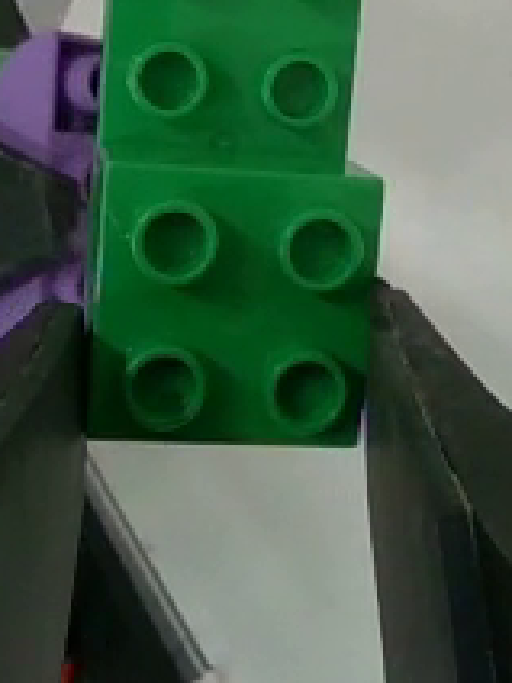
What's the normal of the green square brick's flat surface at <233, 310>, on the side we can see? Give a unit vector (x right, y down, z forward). x=0.13, y=0.19, z=-0.97
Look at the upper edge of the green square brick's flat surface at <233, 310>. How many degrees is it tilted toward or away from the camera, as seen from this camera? 10° toward
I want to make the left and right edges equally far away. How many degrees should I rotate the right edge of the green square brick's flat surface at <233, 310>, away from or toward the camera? turn it 7° toward the camera
